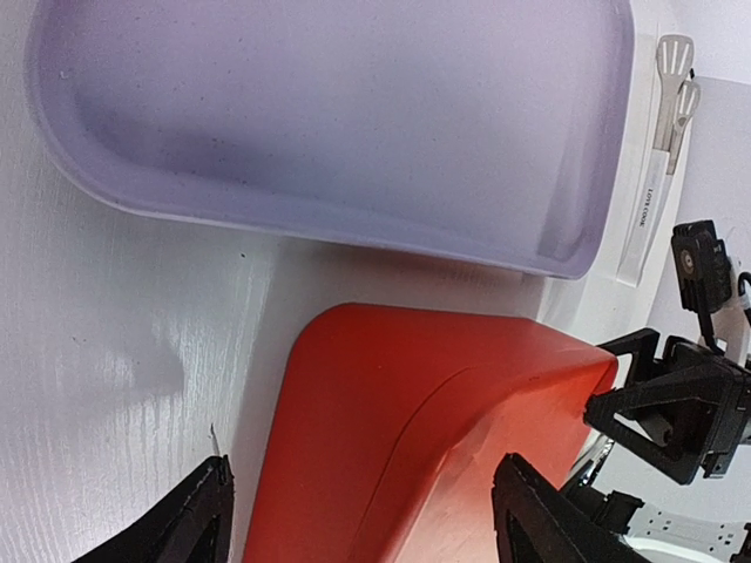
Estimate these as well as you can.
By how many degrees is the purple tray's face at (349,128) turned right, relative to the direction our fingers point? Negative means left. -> 38
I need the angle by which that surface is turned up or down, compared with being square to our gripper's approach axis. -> 3° up
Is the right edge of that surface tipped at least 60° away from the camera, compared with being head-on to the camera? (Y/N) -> N
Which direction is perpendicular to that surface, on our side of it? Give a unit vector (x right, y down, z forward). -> [0.63, 0.31, -0.71]
